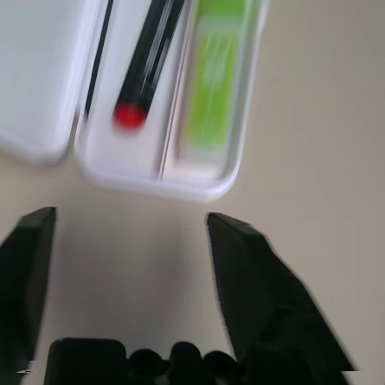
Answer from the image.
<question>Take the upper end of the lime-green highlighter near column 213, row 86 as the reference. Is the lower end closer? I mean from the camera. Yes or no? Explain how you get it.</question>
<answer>Ends: lower column 205, row 161; upper column 223, row 0
Axis, upper to lower (right, down, forward): (-0.11, 0.99, -0.12)
Result: yes</answer>
